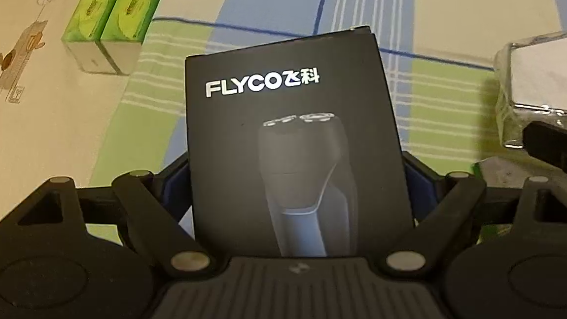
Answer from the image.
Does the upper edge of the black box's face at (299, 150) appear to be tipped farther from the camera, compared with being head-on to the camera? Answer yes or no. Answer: yes
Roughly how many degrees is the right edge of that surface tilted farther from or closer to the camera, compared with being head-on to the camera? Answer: 3 deg closer
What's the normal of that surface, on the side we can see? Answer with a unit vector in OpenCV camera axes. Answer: [-0.09, -0.16, -0.98]
